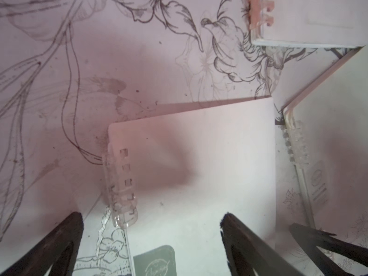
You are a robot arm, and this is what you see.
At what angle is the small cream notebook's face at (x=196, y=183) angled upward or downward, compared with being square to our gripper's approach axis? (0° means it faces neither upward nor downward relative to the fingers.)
20 degrees upward

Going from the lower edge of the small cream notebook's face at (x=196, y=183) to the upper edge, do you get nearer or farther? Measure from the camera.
Nearer

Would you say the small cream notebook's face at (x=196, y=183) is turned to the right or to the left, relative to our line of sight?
To the right

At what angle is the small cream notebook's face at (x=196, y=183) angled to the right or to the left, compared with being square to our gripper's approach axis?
20 degrees to the right

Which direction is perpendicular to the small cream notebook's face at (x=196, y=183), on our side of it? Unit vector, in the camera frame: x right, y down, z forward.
x=0.50, y=0.14, z=-0.86

